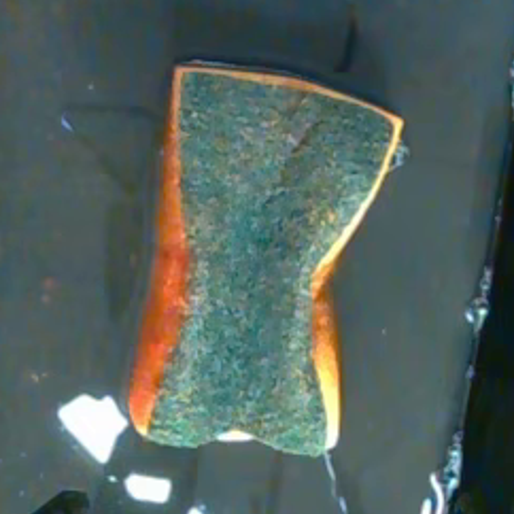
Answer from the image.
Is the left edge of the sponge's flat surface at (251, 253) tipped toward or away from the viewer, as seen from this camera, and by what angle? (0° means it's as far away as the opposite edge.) toward by 5°
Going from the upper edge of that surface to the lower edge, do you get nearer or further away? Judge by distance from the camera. further away
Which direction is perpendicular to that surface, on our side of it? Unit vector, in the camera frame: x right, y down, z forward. x=0.10, y=0.15, z=-0.98
